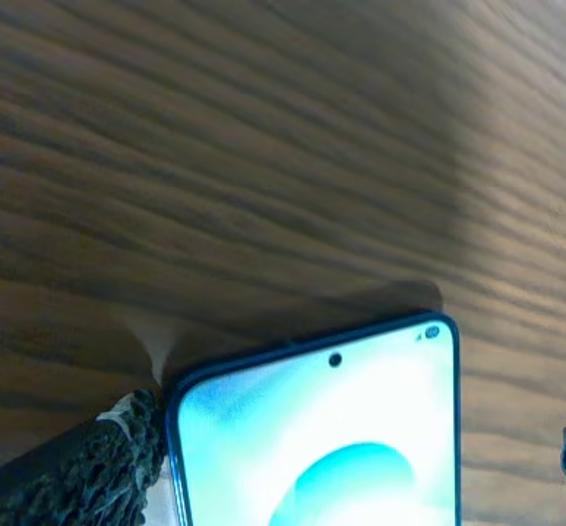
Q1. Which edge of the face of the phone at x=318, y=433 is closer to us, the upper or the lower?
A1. upper

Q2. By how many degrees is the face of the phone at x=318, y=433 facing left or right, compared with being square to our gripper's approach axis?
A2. 34 degrees right

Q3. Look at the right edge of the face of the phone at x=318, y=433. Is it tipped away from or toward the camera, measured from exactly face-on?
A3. away

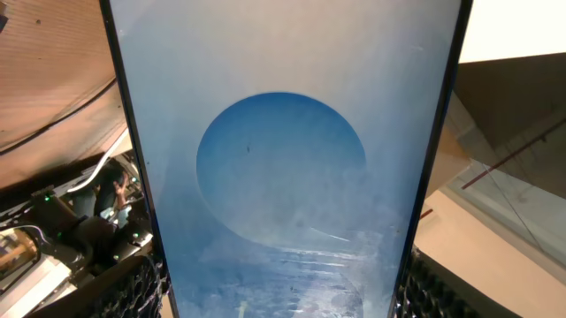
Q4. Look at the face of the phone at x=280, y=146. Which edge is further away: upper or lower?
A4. lower

